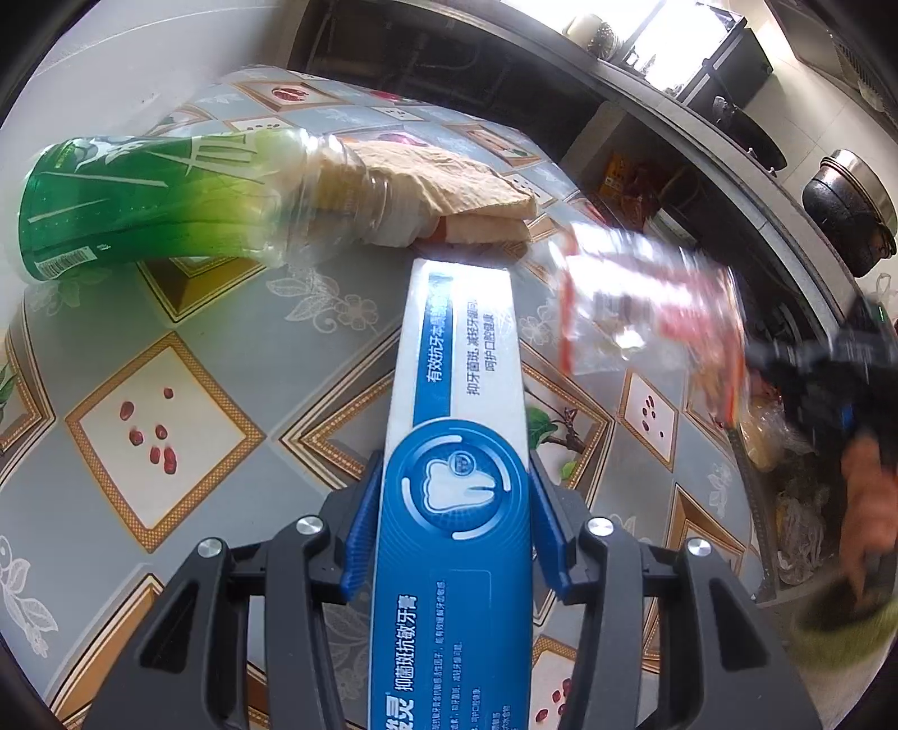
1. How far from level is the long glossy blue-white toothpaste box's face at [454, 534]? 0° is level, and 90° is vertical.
19°.
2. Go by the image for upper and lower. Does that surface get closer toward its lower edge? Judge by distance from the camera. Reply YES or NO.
YES
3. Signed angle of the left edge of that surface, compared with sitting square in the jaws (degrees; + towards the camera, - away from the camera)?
3
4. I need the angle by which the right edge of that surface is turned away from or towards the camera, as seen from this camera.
5° away from the camera.
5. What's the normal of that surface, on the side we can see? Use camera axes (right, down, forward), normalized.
[0.07, -0.61, -0.79]
